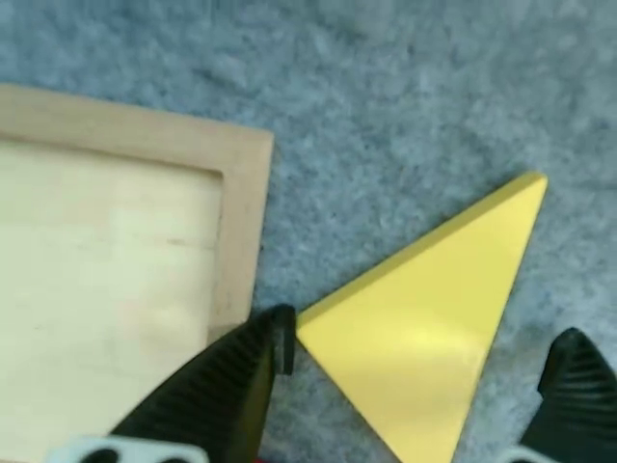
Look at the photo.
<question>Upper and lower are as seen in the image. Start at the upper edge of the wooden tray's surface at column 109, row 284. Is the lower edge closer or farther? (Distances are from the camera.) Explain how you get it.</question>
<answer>Normal (right, down, forward): x=-0.03, y=0.34, z=-0.94
Result: farther</answer>
